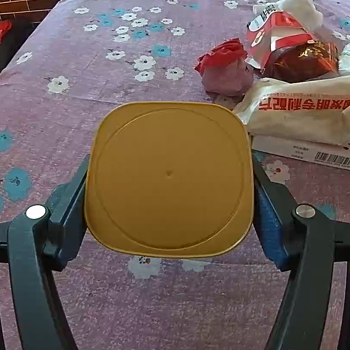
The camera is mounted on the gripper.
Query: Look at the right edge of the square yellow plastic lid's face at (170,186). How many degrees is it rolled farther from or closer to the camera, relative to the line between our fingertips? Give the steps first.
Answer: Normal (right, down, forward): x=-0.03, y=-0.20, z=-0.98
Line between the fingertips: x=1.00, y=0.00, z=0.03
Result: Closer to the camera by 3°
